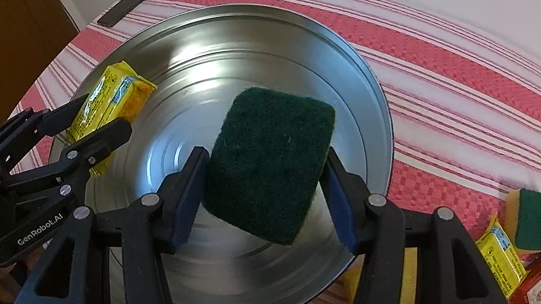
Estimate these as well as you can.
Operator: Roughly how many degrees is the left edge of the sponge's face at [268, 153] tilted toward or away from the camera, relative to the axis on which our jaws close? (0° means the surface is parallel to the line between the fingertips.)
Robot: Away by 14°
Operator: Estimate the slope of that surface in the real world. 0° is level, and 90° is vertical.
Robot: 13°
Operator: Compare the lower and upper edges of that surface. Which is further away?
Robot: Upper
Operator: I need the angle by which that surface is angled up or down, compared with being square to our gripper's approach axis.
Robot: Up by 43°
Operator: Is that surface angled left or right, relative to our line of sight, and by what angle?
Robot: Left by 12°
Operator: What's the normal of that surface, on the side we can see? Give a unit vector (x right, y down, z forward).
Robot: x=-0.20, y=-0.20, z=-0.96
